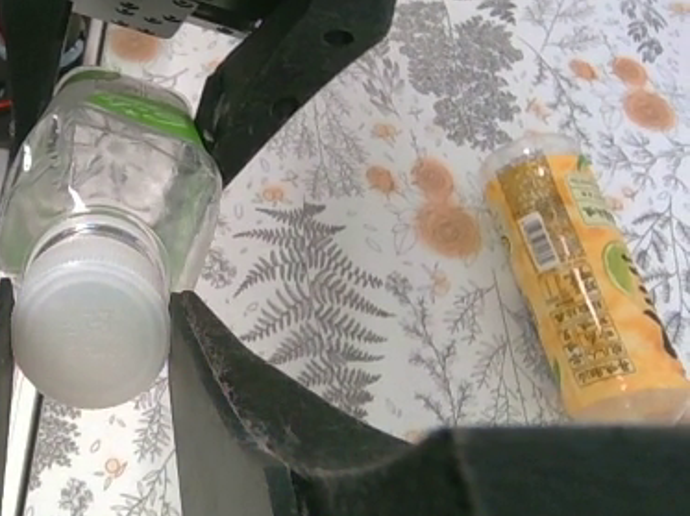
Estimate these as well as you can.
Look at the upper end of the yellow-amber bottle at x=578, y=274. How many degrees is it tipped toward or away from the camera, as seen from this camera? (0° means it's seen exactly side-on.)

20 degrees away

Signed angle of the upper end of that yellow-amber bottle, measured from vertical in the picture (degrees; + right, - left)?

-21

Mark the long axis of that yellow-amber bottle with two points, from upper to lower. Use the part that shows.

x=526, y=137 and x=635, y=426

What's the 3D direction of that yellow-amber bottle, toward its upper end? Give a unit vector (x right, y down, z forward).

[-0.17, -0.90, 0.41]

